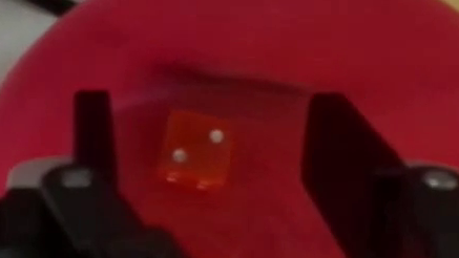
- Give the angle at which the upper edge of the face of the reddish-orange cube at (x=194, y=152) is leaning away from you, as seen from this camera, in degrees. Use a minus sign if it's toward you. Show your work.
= Normal (right, down, forward): x=0.13, y=0.03, z=-0.99
Result: -3
